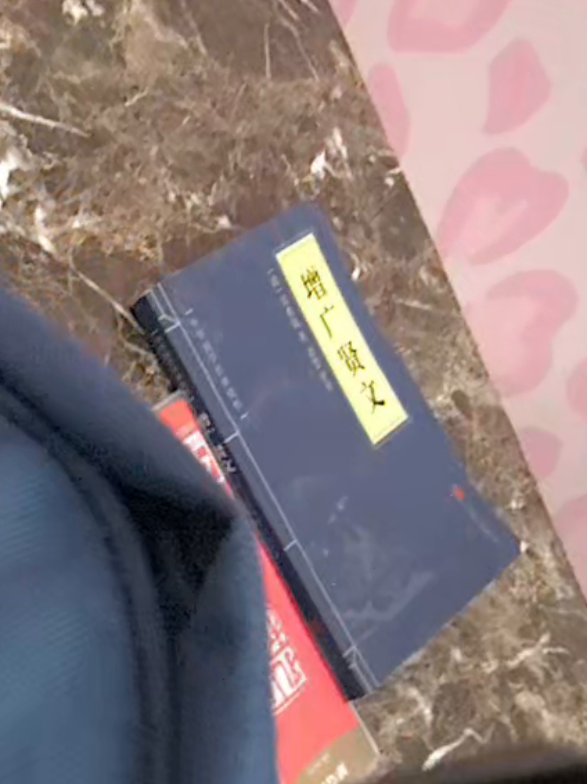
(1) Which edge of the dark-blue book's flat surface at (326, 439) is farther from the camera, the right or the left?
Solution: the right edge
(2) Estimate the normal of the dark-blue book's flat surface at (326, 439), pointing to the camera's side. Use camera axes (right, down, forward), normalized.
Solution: [0.74, -0.42, -0.52]
